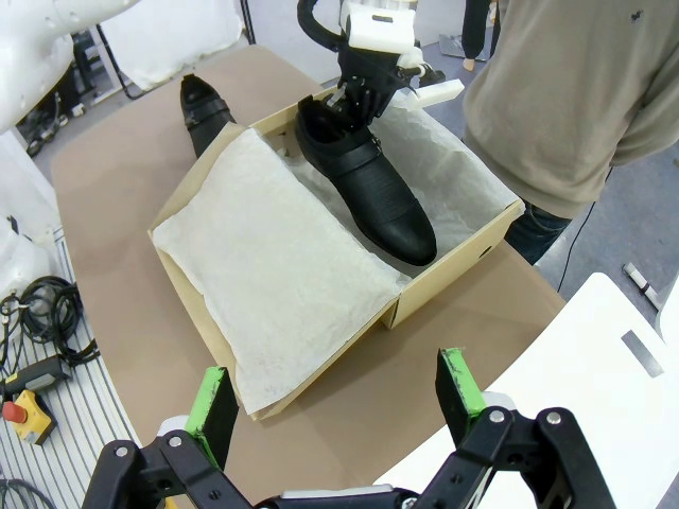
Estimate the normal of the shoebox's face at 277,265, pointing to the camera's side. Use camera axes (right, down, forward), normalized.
x=-0.48, y=-0.13, z=-0.87
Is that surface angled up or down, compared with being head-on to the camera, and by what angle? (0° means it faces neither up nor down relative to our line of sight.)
Up by 8 degrees.
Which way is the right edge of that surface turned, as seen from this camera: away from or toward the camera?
Toward the camera.
